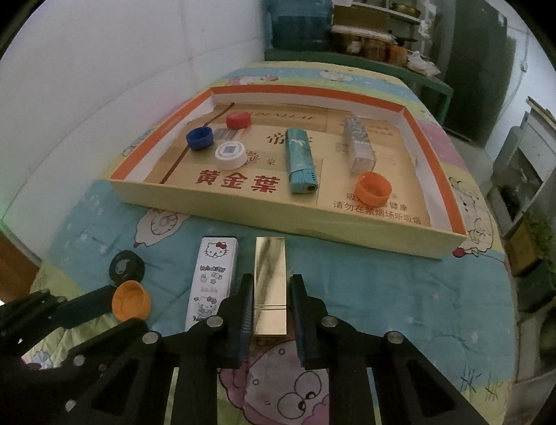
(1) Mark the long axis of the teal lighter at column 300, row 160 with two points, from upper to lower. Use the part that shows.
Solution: column 294, row 127 and column 305, row 194
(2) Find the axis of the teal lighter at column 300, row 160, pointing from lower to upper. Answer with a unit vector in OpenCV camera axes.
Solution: (-0.03, -0.81, 0.59)
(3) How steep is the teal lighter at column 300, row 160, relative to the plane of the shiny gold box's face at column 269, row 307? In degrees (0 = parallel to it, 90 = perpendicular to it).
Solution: 6 degrees
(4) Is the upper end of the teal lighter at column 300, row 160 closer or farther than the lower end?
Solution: farther
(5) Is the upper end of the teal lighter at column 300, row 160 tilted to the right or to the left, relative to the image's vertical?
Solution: left
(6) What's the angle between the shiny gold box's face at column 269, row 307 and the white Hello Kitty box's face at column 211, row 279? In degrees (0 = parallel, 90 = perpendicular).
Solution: 10 degrees
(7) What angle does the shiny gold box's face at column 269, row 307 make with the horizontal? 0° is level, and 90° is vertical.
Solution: 10 degrees
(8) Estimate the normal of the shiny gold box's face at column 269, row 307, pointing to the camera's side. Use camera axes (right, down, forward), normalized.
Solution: (0.03, -0.50, -0.86)
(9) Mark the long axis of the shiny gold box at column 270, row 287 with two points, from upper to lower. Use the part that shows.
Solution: column 272, row 236 and column 268, row 337
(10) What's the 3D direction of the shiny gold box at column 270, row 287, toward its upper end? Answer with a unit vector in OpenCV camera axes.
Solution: (0.02, -0.84, 0.55)
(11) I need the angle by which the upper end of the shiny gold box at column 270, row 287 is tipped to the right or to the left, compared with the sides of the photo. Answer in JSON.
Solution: {"direction": "right", "degrees": 2}
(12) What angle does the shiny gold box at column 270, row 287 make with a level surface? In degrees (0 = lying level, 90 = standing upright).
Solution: 6 degrees
